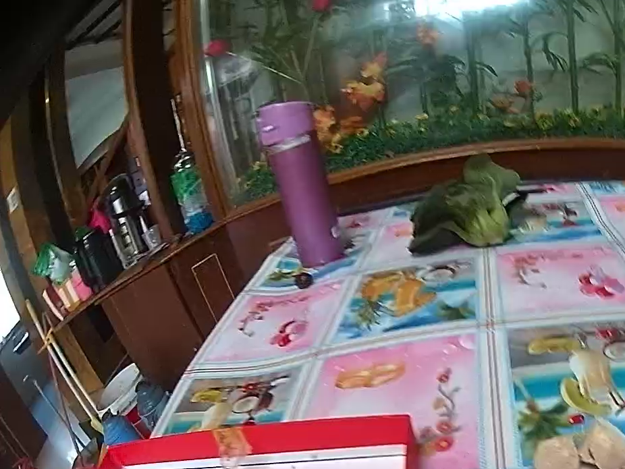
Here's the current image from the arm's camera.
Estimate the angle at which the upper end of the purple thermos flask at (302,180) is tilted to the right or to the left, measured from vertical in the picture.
15 degrees to the left
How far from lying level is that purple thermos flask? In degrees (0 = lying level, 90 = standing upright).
89 degrees
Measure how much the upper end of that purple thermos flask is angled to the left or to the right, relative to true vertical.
1 degree to the left
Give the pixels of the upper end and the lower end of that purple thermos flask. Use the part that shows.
(283,98) and (326,263)
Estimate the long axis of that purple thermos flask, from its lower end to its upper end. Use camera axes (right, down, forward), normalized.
(-0.33, -0.91, -0.25)
